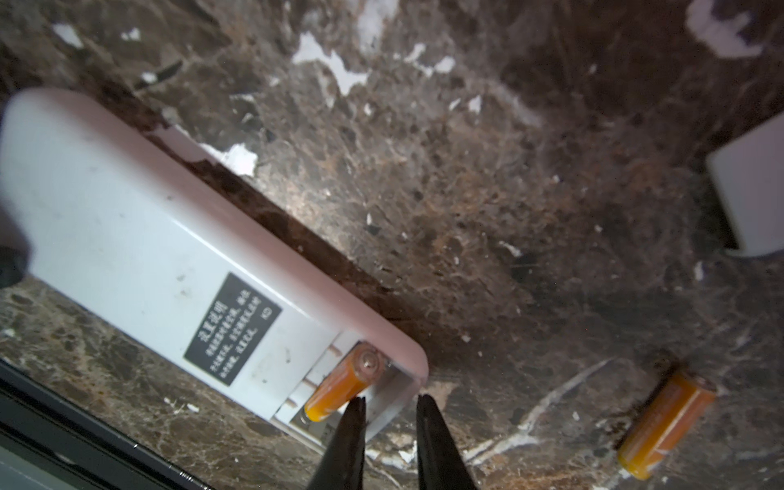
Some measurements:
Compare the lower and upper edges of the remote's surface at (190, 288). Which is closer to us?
The upper edge
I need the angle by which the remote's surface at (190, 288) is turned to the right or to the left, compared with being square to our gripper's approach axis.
4 deg to the left
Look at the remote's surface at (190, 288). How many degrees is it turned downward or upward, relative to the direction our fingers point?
6 deg upward
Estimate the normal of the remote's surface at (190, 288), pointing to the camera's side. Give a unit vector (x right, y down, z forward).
x=-0.05, y=0.32, z=-0.95
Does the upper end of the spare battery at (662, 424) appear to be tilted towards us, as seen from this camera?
Yes
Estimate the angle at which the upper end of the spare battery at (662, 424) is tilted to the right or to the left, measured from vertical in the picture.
37 deg to the right
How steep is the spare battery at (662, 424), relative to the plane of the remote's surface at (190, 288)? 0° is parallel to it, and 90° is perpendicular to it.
0 deg
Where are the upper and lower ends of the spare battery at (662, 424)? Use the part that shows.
(699, 376) and (626, 471)
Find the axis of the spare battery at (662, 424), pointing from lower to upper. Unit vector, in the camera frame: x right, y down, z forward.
x=0.21, y=-0.92, z=-0.33
